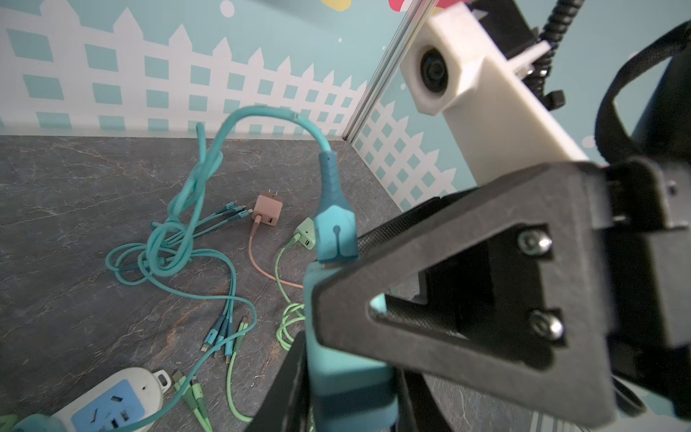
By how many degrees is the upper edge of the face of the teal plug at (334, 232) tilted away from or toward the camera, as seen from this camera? away by 1 degree
